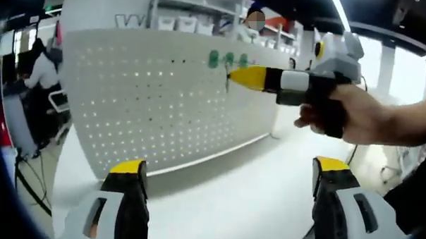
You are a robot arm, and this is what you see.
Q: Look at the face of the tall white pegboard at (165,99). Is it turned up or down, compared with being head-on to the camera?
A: Down
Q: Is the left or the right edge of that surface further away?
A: Right
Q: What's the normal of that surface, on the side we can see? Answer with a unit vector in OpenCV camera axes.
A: x=0.54, y=0.43, z=-0.72
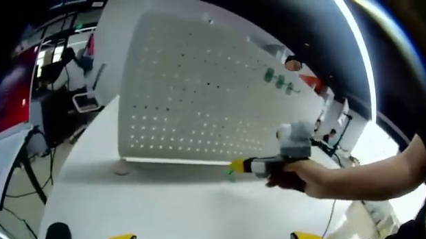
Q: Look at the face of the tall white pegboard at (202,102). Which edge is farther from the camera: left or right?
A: Right
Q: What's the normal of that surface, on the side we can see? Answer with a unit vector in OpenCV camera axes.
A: x=0.34, y=0.39, z=-0.86
